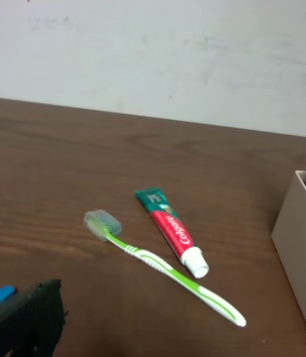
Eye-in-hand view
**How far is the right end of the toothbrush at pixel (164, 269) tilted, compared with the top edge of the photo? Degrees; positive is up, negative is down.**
-33

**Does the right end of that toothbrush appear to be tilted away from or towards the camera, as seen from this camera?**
towards

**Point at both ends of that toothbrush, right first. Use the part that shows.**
(247, 322) and (84, 216)

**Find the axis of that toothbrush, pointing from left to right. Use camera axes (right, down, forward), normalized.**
x=0.76, y=0.41, z=-0.50

